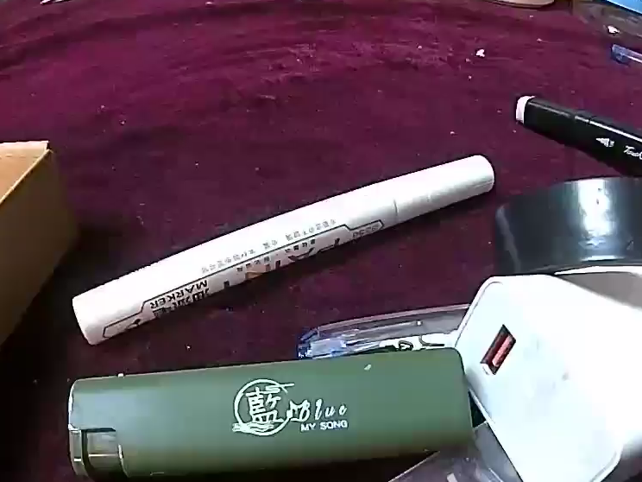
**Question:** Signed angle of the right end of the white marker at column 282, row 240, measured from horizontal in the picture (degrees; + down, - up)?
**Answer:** -20

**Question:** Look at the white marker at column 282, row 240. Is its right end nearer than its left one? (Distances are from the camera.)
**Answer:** no

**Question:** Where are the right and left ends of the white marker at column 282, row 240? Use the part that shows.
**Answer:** column 493, row 169 and column 78, row 324

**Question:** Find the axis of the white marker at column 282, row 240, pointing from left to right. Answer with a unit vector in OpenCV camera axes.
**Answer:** x=0.88, y=-0.33, z=0.33

